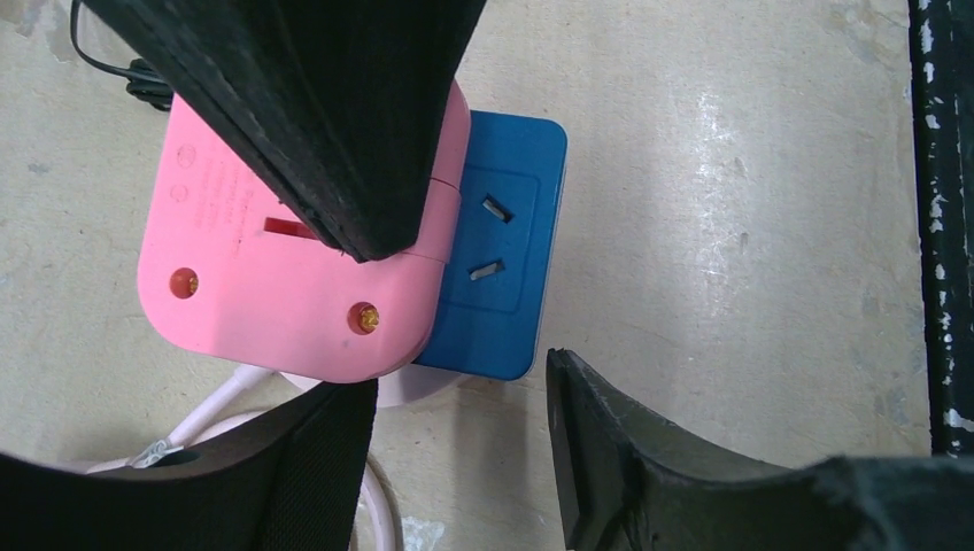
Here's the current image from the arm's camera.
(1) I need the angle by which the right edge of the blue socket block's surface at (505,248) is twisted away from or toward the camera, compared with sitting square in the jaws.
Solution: 4° toward the camera.
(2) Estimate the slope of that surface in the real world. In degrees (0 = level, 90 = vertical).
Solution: 4°.
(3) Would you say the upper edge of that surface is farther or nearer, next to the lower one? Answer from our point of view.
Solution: Farther.
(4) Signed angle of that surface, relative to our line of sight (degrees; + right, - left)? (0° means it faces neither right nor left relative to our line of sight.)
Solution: -2
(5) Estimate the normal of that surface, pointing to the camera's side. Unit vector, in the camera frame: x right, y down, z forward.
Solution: x=-0.08, y=-0.09, z=-0.99
